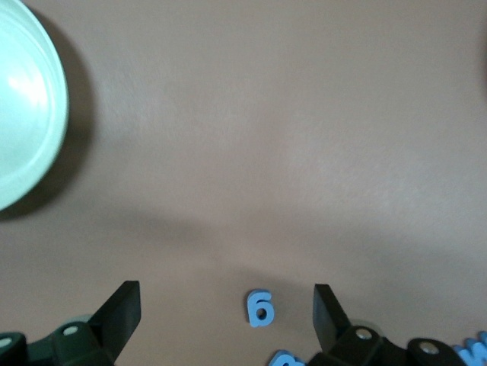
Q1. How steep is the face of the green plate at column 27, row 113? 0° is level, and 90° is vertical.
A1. 3°.

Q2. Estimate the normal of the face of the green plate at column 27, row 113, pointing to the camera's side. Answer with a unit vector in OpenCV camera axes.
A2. [-0.02, 0.04, -1.00]

